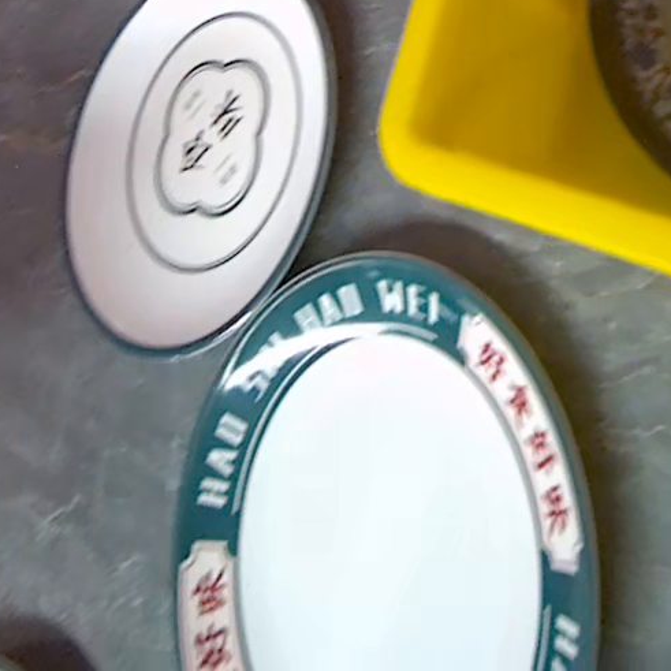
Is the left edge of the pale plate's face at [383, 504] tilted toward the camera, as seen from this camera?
no

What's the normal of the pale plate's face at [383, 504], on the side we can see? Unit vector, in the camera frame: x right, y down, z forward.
(-0.61, -0.06, -0.79)

